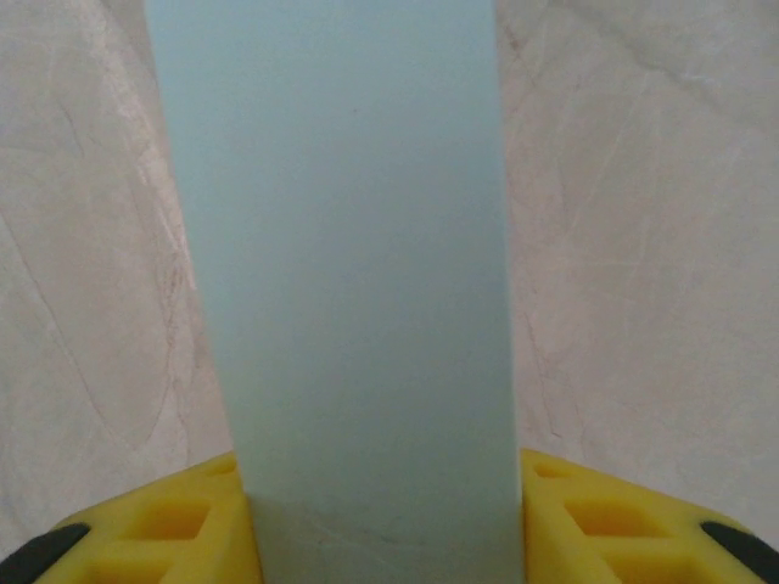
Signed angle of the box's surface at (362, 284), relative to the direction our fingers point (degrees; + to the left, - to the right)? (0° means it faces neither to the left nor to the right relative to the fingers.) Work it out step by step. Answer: Normal (right, down, forward): (-0.01, 0.21, -0.98)
Fingers: (-0.01, -0.44, 0.90)
Result: 1
